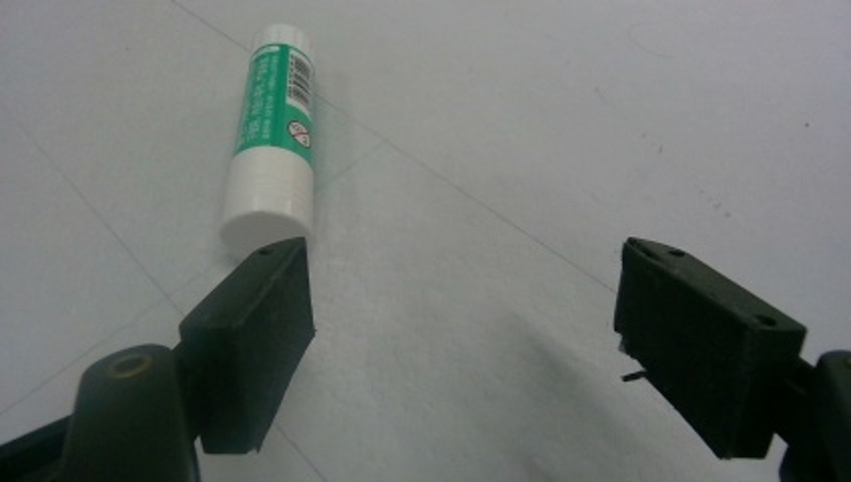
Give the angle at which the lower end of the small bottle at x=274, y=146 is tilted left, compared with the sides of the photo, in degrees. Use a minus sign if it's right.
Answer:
4
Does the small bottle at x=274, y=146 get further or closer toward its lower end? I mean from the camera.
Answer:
closer
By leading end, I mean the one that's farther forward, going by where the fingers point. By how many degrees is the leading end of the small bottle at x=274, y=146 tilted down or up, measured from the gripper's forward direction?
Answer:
39° up
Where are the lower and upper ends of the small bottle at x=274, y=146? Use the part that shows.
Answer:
x=266, y=258 and x=284, y=25
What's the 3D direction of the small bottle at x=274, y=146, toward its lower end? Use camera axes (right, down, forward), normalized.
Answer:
[0.14, 0.83, -0.54]
